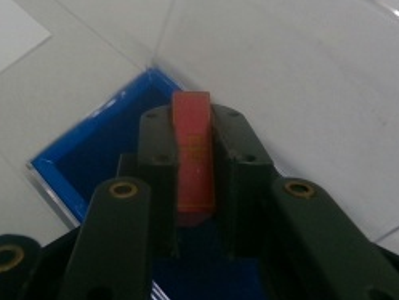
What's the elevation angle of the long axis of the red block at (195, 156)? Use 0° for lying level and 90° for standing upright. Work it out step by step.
Ends: lower (199, 225); upper (191, 91)
Axis, upper to lower (right, down, forward): x=0.06, y=0.94, z=-0.34
Up: x=0.09, y=-0.38, z=-0.92
Result: 2°
